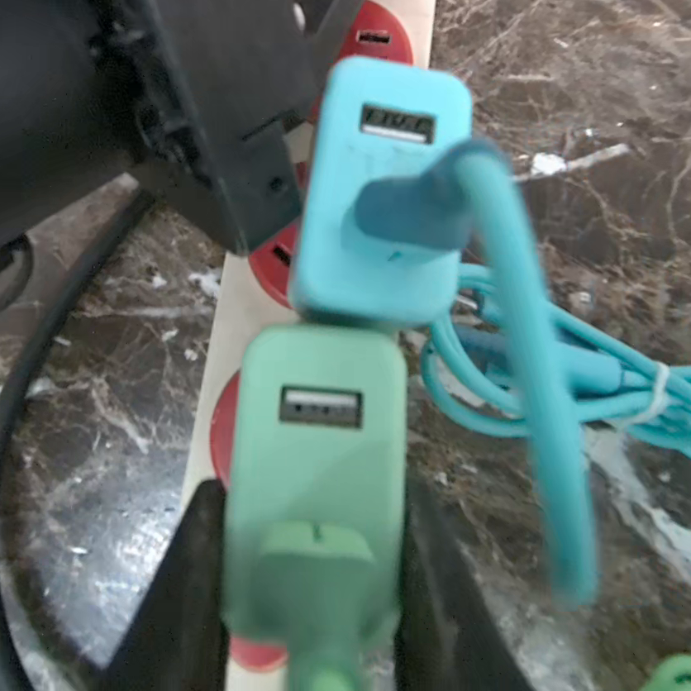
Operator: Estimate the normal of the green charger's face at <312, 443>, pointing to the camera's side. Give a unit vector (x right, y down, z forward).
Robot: [0.07, -0.05, -1.00]
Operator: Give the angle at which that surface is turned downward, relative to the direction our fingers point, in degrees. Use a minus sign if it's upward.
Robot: -44
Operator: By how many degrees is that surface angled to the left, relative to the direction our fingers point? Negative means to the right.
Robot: -1
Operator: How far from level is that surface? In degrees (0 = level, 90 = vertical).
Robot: 6°
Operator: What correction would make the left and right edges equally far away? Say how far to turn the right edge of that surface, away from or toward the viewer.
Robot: Turn it toward the viewer by 1°
